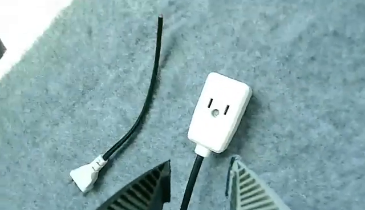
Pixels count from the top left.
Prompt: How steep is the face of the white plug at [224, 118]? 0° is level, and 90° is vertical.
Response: 5 deg

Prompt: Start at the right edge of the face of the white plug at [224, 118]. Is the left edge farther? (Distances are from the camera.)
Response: yes

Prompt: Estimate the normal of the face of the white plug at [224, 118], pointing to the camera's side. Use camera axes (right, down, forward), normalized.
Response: x=-0.38, y=-0.01, z=-0.93

